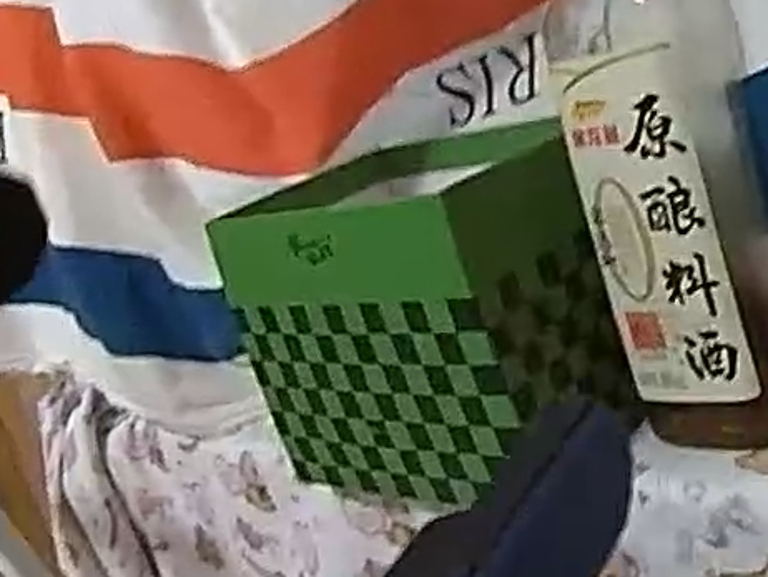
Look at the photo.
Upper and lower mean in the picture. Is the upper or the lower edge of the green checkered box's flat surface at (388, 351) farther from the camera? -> The lower edge.
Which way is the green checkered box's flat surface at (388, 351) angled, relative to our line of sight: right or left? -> Left.
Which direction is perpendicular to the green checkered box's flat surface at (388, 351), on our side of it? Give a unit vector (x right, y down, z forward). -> (-0.68, 0.39, -0.63)
